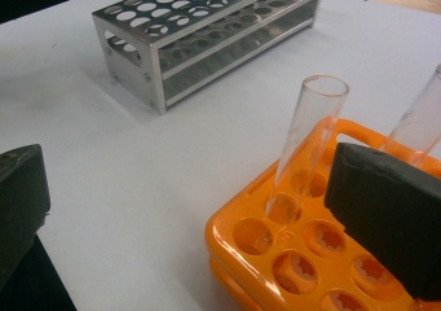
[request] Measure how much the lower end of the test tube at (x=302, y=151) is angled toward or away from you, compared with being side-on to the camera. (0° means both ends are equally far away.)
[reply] 42 degrees away
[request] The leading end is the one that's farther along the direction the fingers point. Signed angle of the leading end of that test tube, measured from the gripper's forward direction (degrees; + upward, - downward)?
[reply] -65
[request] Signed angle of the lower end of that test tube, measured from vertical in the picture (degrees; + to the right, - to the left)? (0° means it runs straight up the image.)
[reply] -19
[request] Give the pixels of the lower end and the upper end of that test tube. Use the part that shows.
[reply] (x=277, y=222) and (x=328, y=75)
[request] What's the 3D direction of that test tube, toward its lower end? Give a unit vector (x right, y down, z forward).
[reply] x=-0.06, y=0.73, z=0.68
